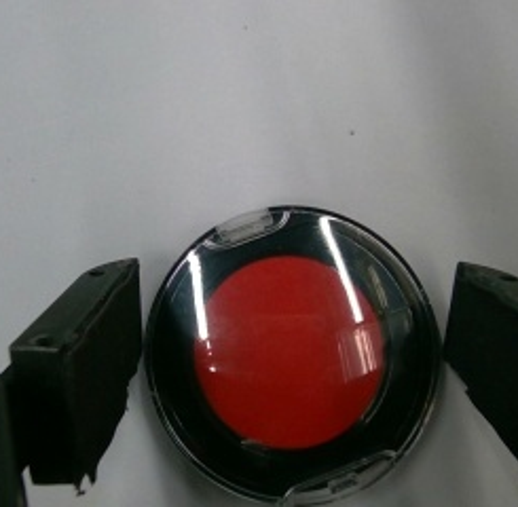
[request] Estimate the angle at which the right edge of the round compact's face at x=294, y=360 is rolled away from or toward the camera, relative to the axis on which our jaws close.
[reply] Toward by 1 deg
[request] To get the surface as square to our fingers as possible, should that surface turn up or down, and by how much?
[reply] Turn it down by 29 deg
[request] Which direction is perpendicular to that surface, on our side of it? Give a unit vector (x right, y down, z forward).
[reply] x=0.01, y=-0.20, z=-0.98
